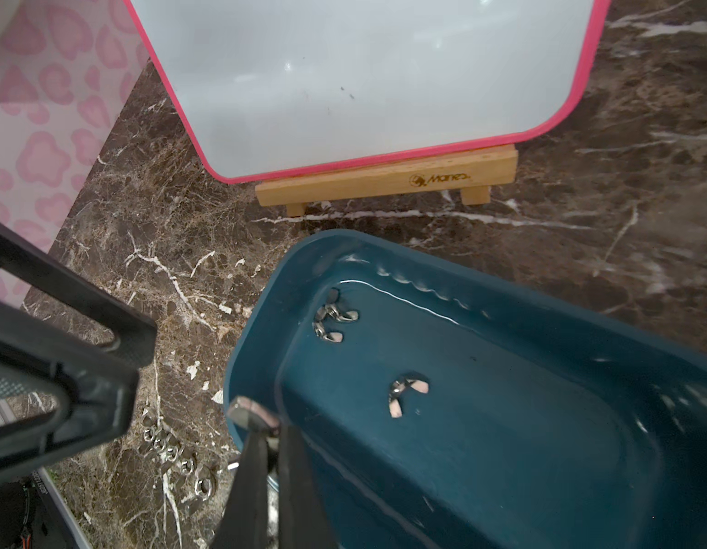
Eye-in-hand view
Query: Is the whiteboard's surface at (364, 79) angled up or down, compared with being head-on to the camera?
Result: down
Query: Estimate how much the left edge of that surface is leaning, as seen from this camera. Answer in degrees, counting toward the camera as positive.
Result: -8
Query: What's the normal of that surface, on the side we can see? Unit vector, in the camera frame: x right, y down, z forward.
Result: (-0.18, 0.72, -0.67)
